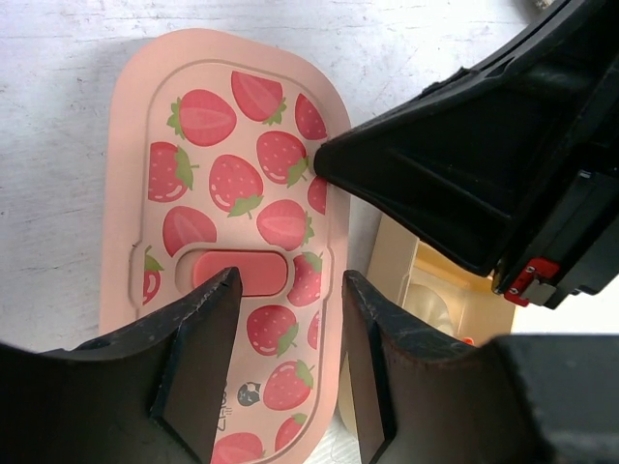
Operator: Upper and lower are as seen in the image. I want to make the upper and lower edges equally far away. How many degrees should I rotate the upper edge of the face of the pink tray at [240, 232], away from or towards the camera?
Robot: turn it 2 degrees away from the camera
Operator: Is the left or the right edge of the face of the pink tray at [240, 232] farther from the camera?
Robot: right
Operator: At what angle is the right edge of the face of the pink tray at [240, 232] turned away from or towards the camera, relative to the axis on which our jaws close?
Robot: 28 degrees away
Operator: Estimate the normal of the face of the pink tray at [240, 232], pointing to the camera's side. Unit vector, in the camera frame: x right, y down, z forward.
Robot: x=0.47, y=0.04, z=-0.88
